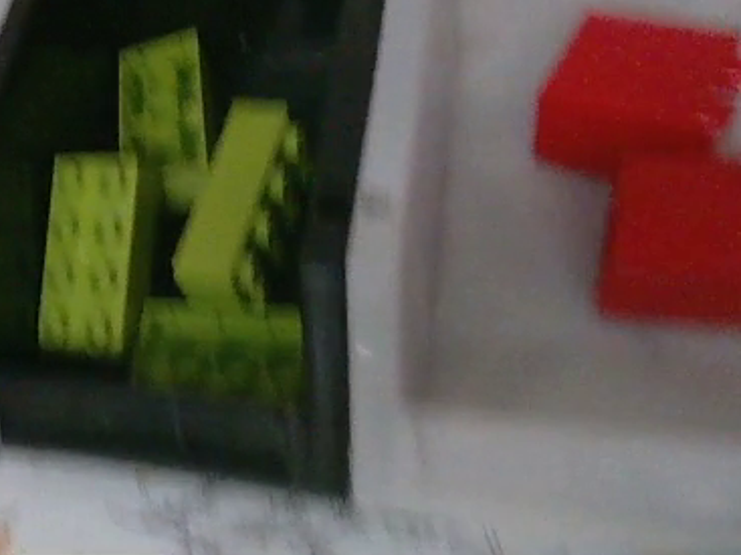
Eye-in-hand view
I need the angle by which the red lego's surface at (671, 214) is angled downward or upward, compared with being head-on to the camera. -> Up by 29°
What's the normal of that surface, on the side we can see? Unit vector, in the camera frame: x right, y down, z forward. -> x=-0.12, y=-0.42, z=-0.90
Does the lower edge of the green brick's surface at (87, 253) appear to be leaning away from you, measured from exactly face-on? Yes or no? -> No
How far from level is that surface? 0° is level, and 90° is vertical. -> 18°
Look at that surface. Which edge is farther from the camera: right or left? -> Left
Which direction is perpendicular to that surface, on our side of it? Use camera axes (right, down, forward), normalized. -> x=-0.12, y=-0.18, z=-0.98
